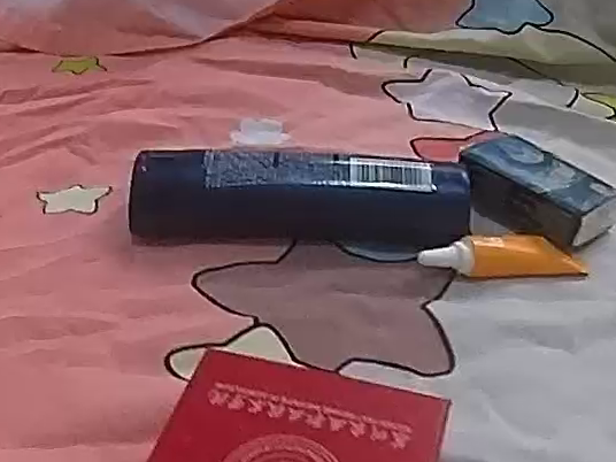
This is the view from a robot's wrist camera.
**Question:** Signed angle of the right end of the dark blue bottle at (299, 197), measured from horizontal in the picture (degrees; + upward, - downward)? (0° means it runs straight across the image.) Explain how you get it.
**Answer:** Ends: right (469, 210); left (129, 193)
Result: -3

